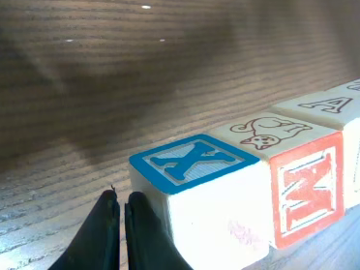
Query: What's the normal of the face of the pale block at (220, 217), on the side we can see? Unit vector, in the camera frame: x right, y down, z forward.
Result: x=0.52, y=0.26, z=-0.82
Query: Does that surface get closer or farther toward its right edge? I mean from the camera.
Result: Farther.
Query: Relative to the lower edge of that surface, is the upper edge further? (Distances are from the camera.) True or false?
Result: False.
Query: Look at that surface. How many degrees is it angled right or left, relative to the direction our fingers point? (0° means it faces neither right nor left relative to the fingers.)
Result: 23 deg right.
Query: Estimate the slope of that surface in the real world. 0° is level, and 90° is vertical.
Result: 18 deg.
